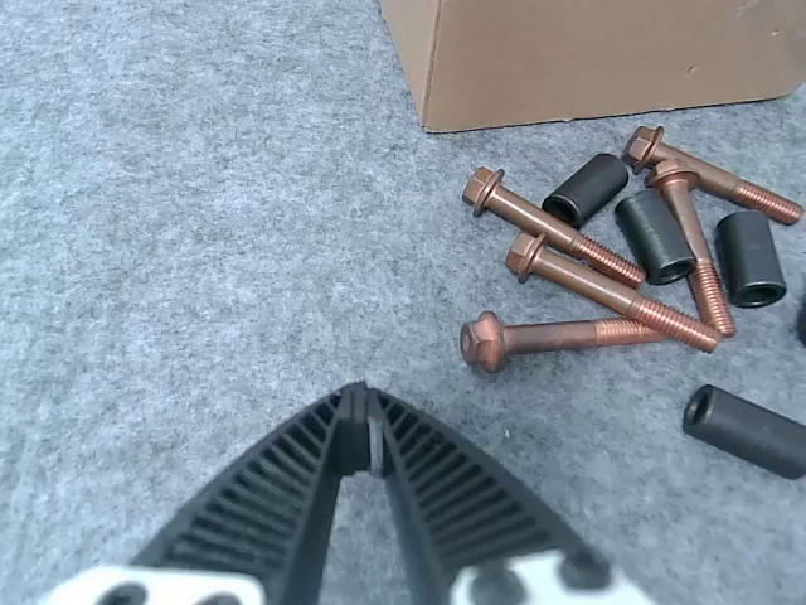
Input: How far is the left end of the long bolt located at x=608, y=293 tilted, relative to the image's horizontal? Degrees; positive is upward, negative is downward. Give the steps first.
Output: Ends: left x=511, y=247; right x=717, y=345
Result: 25
